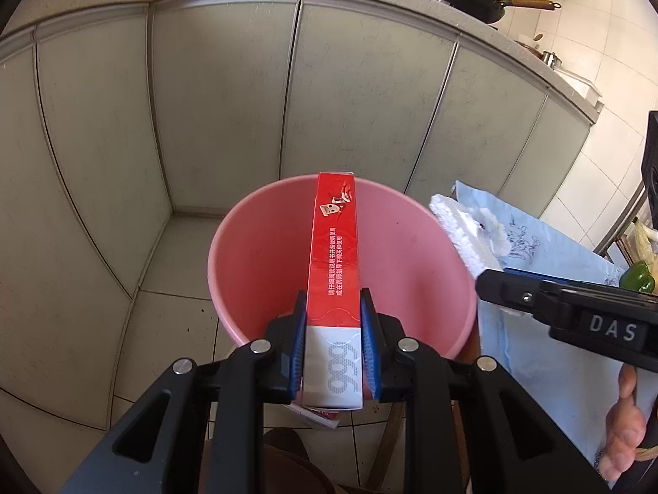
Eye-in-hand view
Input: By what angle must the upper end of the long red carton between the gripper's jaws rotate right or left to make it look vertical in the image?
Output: 0°
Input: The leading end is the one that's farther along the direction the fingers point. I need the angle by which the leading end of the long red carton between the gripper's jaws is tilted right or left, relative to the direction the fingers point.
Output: 0°
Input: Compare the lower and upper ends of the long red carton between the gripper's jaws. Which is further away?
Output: upper
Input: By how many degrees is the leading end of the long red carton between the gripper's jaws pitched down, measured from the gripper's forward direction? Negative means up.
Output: -36
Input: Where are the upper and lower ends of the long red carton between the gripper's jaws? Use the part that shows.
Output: (334, 172) and (334, 409)
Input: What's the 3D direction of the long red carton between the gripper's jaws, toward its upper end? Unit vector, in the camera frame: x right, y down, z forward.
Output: (0.01, -0.82, 0.58)
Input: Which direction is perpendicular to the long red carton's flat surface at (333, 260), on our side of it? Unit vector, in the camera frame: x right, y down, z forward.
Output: (0.05, -0.59, -0.81)
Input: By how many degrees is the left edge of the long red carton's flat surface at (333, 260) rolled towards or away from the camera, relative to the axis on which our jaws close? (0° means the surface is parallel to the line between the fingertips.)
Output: 3° towards
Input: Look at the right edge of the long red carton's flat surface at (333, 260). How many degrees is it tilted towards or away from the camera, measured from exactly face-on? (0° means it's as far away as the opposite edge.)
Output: 5° away
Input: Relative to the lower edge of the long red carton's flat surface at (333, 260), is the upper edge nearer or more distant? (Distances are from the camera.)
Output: more distant
